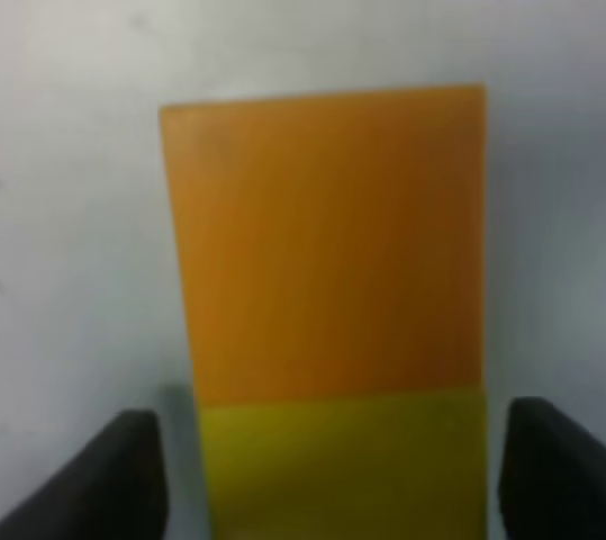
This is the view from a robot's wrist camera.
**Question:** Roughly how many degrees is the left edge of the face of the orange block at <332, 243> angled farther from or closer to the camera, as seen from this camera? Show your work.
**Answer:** Normal (right, down, forward): [0.07, 0.25, -0.97]
Result: 6 deg closer

